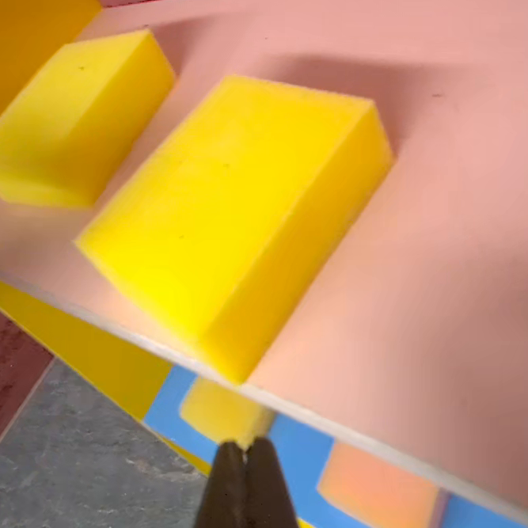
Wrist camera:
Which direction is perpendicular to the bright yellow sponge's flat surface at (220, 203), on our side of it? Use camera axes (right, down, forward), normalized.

(-0.38, -0.55, -0.75)

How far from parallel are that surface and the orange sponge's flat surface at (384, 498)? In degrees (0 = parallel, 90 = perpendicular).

2°

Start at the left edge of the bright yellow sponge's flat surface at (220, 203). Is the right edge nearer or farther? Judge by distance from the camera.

Nearer

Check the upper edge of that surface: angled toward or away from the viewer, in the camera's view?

Away

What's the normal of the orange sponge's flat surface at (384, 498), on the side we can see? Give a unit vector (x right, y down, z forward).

(-0.41, -0.54, -0.74)

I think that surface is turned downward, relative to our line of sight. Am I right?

Nope

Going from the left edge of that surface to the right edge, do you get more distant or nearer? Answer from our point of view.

Nearer

